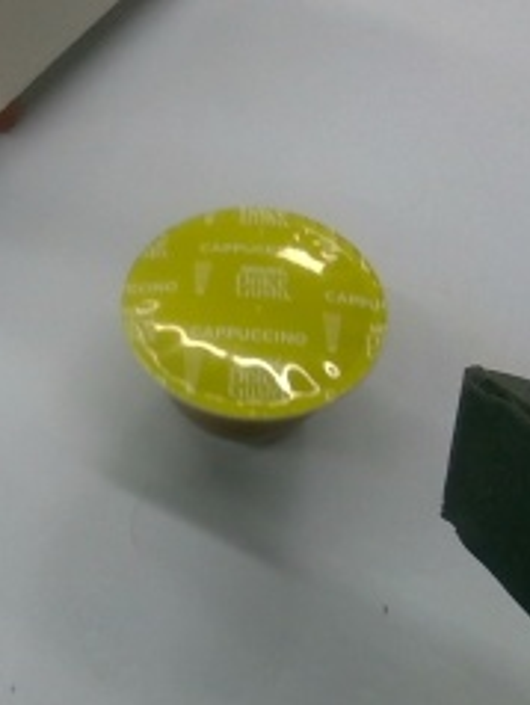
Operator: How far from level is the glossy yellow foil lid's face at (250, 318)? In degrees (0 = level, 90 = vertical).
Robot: 1 degree
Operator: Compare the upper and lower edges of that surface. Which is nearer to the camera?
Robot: The lower edge
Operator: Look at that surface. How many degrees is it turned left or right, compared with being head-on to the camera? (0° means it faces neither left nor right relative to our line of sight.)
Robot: Right by 5 degrees
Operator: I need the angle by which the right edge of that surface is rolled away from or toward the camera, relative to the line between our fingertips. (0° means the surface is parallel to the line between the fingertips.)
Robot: Toward the camera by 4 degrees
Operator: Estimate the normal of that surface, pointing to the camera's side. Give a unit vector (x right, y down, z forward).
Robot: (0.10, -0.53, -0.84)
